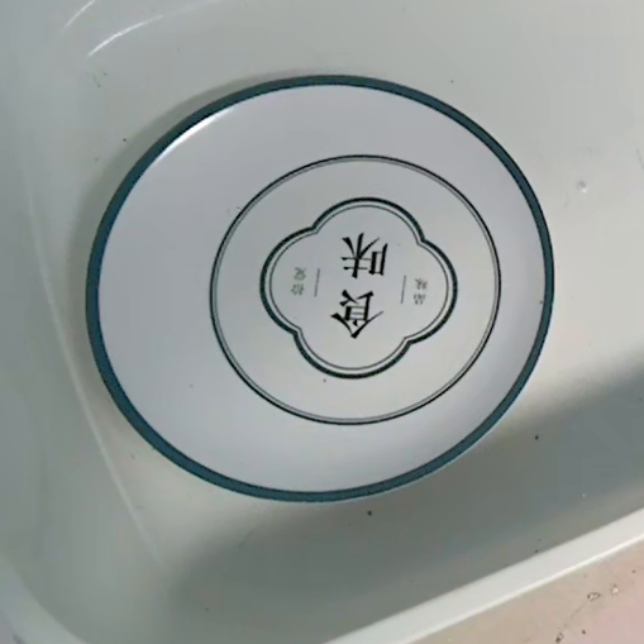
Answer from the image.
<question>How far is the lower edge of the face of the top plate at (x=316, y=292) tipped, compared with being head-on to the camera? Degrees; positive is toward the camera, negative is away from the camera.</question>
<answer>21</answer>
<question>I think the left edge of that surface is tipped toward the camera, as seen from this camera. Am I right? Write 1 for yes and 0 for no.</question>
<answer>0</answer>
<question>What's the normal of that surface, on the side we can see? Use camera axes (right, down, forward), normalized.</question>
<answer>(-0.23, -0.33, -0.92)</answer>
